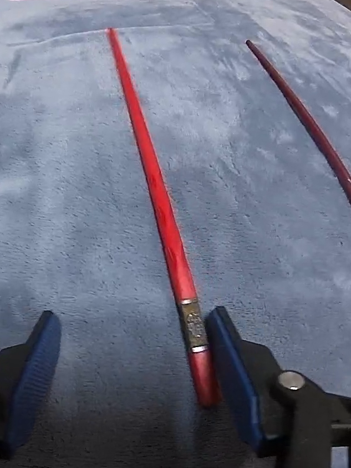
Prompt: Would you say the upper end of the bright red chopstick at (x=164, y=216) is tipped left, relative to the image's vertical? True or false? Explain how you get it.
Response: Ends: upper (x=110, y=28); lower (x=211, y=406)
Result: True

